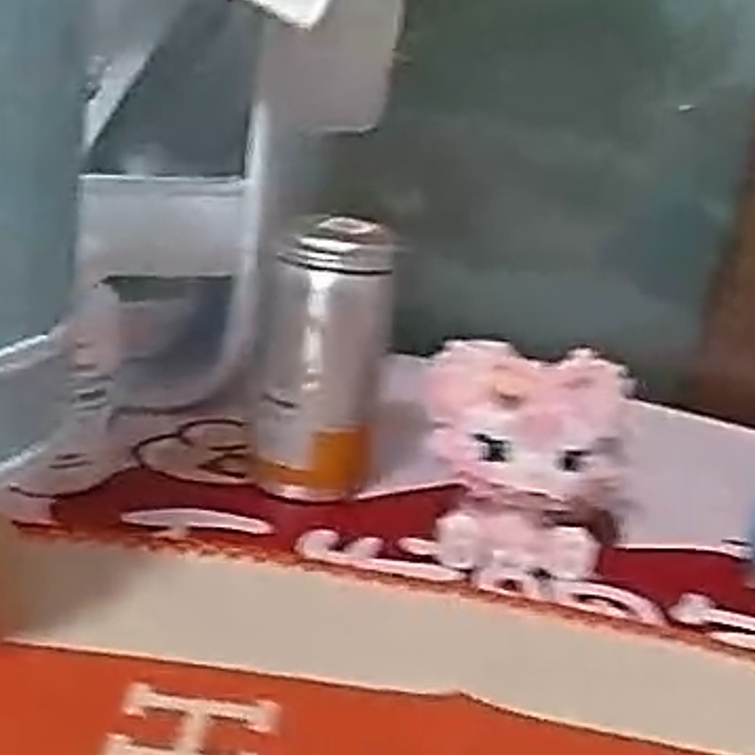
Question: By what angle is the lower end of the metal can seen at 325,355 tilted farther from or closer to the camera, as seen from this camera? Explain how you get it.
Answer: Ends: lower 312,497; upper 337,214
Axis, upper to lower (right, down, forward): x=-0.11, y=0.95, z=0.28
Result: 16 degrees farther from the camera

